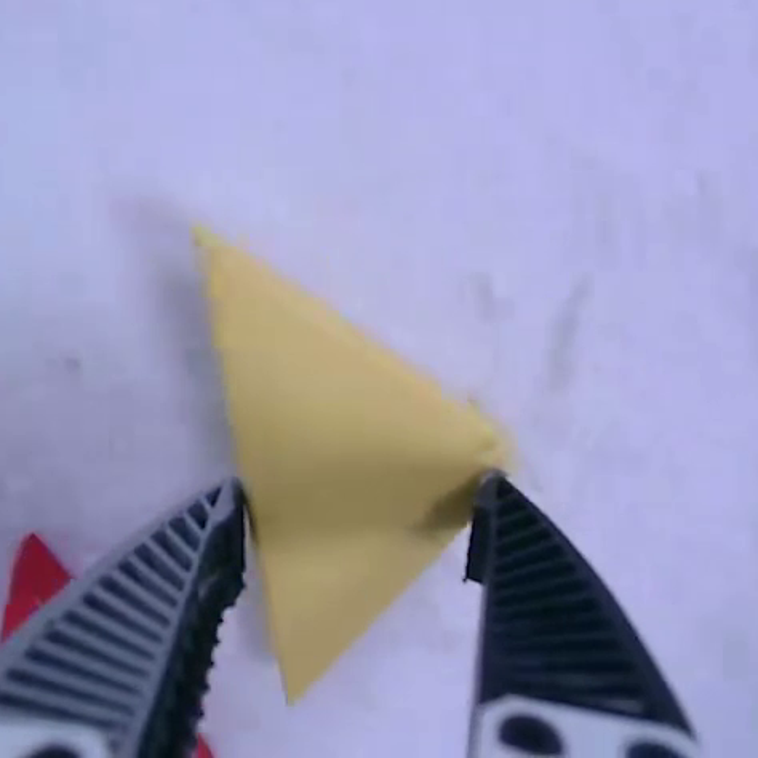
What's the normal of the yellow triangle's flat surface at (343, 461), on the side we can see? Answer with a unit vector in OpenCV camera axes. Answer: [0.11, 0.33, -0.94]
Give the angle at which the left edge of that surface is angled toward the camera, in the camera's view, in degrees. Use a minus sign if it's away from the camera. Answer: 4
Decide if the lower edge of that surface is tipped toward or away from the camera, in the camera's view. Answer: Away from the camera
